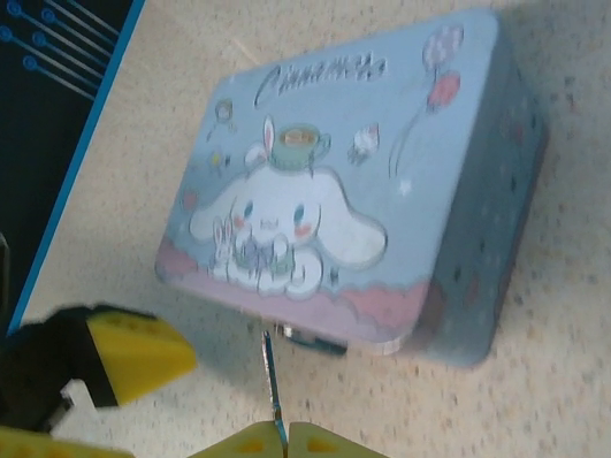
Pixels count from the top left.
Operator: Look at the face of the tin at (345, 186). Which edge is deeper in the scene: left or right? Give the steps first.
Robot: Normal (right, down, forward): x=-0.64, y=-0.33, z=-0.70
Result: Left.
